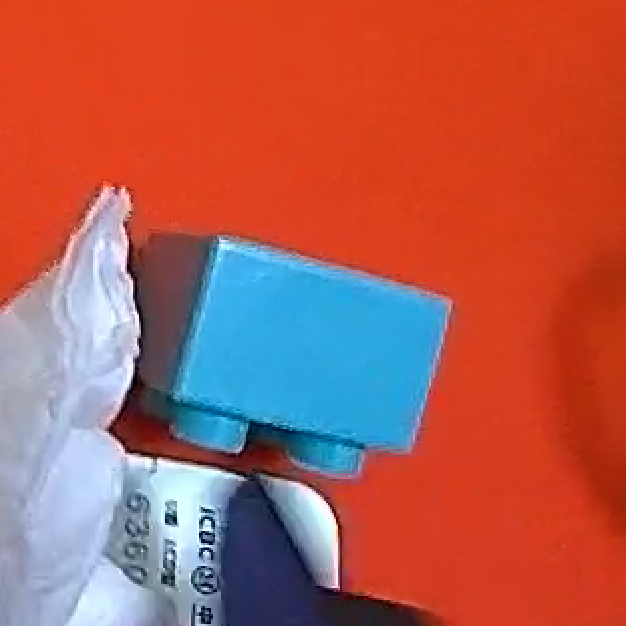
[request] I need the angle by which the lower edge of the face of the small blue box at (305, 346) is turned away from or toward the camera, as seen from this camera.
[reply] 6 degrees away
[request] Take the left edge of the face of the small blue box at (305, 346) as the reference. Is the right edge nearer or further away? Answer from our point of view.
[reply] further away
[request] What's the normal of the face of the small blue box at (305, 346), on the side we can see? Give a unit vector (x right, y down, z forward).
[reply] [0.38, 0.08, -0.92]
